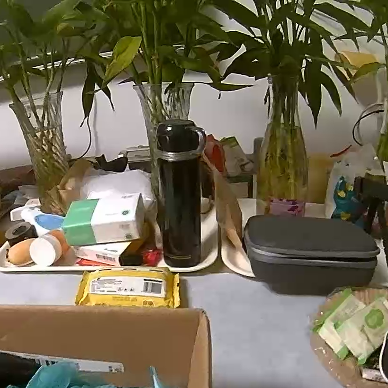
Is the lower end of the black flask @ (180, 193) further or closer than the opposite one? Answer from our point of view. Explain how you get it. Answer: Ends: lower (180, 267); upper (179, 120)
Axis, upper to lower (right, down, forward): x=-0.02, y=0.92, z=0.38
Result: Further.
